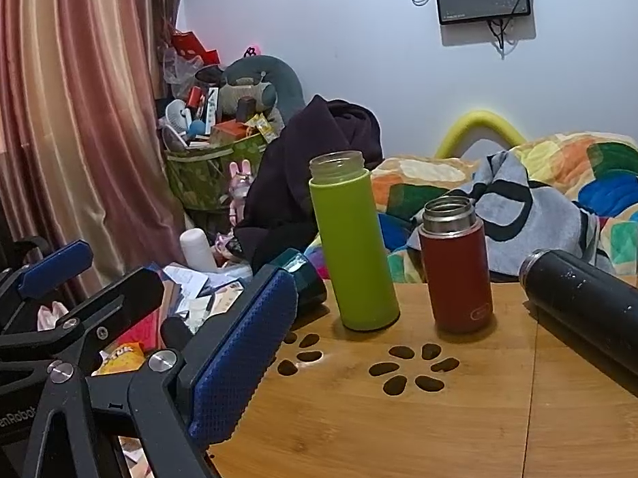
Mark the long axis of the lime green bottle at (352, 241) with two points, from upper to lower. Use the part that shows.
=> (331, 152) and (377, 329)
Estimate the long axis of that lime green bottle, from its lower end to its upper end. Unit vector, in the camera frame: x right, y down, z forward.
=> [-0.24, -0.91, -0.33]
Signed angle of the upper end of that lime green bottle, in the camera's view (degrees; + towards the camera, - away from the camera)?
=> 22
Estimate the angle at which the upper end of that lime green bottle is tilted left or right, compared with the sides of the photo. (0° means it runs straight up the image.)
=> Left by 14 degrees.
